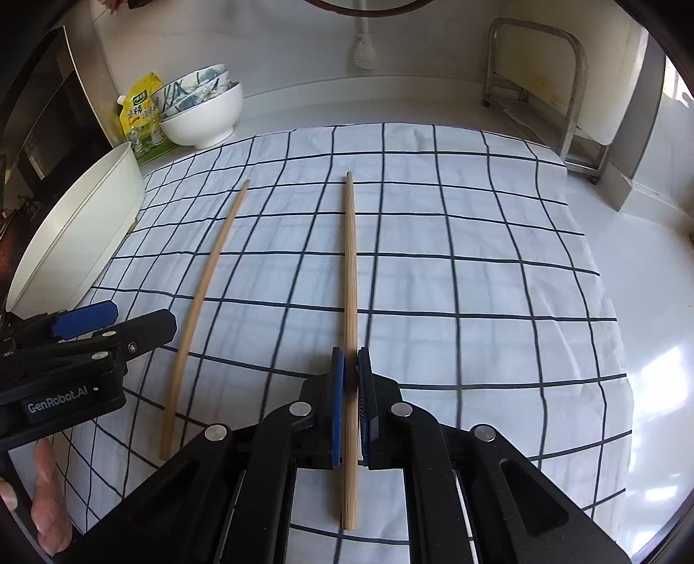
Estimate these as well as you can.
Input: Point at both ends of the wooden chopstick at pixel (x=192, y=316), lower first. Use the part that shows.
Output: (x=164, y=459) and (x=249, y=180)
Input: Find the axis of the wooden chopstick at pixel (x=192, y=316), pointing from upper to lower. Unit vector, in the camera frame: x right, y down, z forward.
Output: [-0.05, 0.83, -0.56]
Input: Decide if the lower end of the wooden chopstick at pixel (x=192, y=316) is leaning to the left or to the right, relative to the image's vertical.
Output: Left.
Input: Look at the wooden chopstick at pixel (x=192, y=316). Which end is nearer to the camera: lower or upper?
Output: Lower.
